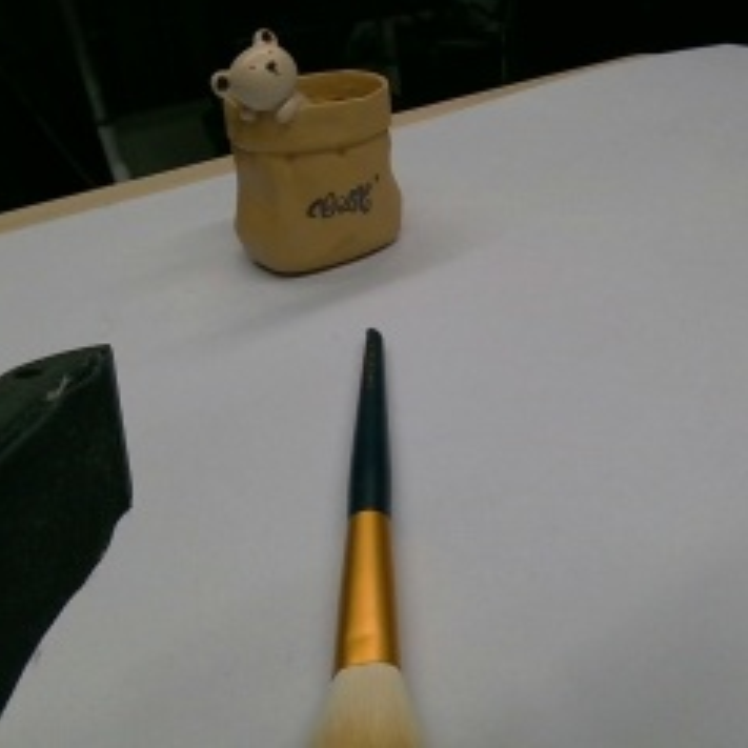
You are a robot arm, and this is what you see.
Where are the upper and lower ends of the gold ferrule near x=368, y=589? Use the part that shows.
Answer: x=368, y=512 and x=367, y=670
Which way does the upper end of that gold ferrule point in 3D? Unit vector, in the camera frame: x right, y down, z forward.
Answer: (0.00, -0.62, 0.79)
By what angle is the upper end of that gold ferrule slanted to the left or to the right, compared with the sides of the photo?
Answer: 0°
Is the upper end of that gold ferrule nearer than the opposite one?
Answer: No
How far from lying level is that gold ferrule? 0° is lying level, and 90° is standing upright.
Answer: 2°
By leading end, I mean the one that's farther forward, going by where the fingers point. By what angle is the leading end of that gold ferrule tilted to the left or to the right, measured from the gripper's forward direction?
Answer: To the left by 3°
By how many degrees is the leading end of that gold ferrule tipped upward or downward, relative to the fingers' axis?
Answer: Upward by 20°
